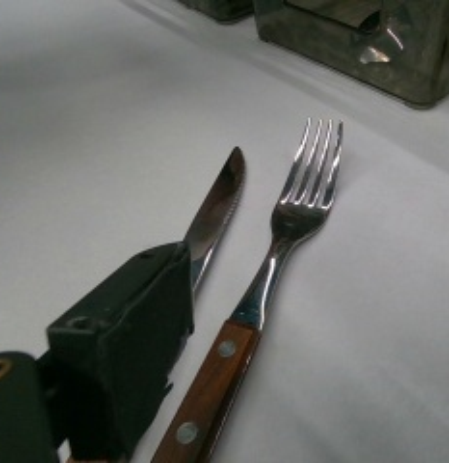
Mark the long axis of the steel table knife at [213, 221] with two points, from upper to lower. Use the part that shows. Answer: [241, 149] and [185, 294]
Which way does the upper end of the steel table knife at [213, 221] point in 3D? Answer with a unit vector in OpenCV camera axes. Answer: (0.26, -0.75, 0.61)
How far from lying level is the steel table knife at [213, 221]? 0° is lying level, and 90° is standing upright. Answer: 0 degrees.
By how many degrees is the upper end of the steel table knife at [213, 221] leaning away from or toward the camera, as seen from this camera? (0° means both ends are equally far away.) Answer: Away by 40 degrees.
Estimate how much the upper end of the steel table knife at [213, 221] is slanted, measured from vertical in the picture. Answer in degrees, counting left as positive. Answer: -21
